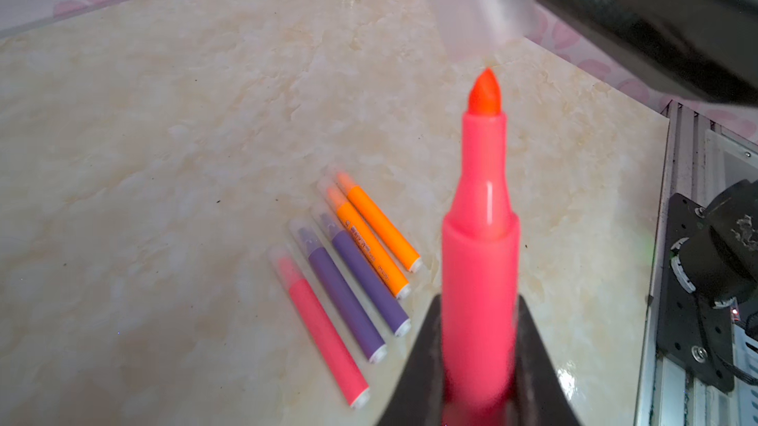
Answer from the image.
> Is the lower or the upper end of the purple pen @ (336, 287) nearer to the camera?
Lower
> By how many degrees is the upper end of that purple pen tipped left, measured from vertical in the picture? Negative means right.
31
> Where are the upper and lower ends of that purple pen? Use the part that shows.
(294, 218) and (381, 360)
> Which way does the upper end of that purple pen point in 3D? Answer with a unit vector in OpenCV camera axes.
x=-0.57, y=-0.72, z=0.39
